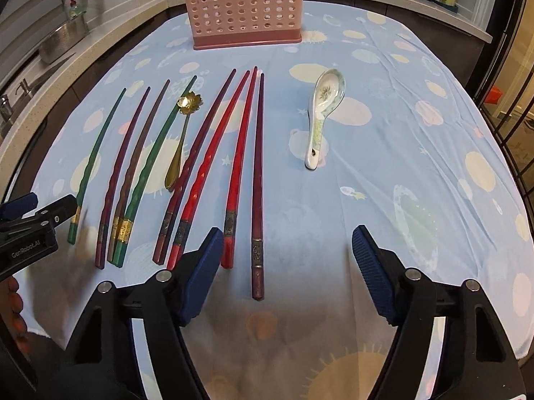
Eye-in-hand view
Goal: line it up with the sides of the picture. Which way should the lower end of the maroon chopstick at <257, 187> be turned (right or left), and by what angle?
turn it right by 1 degree
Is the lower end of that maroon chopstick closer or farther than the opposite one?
closer
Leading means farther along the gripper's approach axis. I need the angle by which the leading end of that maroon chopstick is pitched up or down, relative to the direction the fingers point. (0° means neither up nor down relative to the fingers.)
up by 41 degrees
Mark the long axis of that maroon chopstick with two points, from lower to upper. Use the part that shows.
<258, 300> and <262, 73>
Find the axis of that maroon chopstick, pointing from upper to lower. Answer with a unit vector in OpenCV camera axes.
[0.01, 0.89, -0.46]
